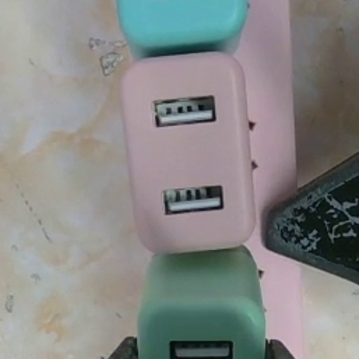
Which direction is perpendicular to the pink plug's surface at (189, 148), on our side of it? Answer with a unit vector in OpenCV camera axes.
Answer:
[-0.07, 0.13, -0.99]
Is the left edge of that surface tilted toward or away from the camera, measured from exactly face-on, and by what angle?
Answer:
Away from the camera by 3 degrees
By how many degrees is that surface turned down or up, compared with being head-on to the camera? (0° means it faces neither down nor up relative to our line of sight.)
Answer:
Down by 4 degrees
